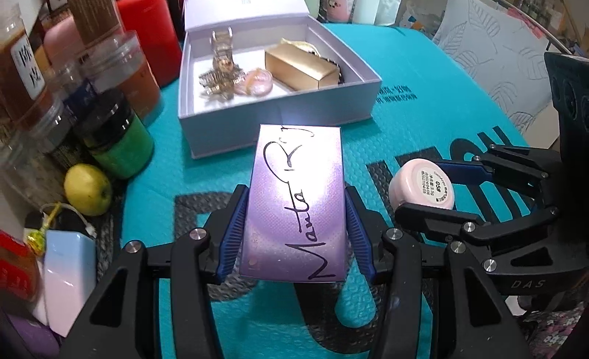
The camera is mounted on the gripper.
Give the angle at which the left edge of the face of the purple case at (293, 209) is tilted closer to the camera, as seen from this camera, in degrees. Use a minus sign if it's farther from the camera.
2
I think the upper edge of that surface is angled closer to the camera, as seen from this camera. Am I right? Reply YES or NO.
NO
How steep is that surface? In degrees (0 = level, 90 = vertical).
6 degrees
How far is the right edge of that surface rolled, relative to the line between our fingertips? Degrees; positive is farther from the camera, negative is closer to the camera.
1
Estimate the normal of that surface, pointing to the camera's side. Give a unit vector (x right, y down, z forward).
x=0.03, y=-0.39, z=-0.92
